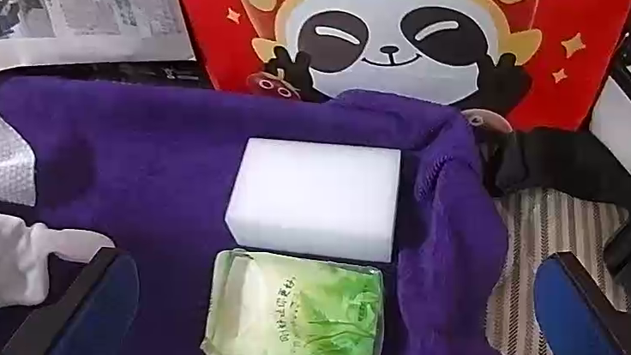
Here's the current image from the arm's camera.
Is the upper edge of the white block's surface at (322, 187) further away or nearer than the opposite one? Further away
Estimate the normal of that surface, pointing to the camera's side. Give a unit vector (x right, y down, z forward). [-0.12, -0.51, -0.85]
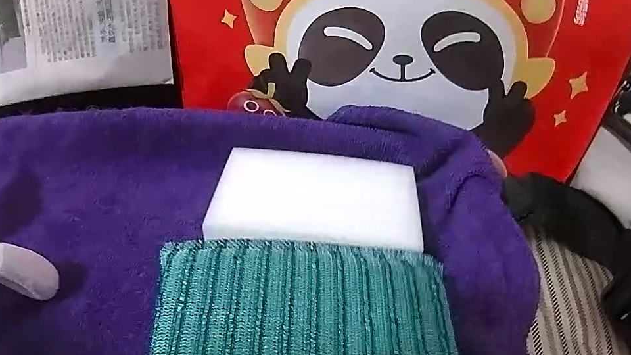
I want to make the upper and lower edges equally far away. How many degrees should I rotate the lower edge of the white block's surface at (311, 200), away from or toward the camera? Turn it 46 deg away from the camera
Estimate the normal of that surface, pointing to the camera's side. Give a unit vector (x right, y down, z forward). [0.06, -0.76, -0.65]
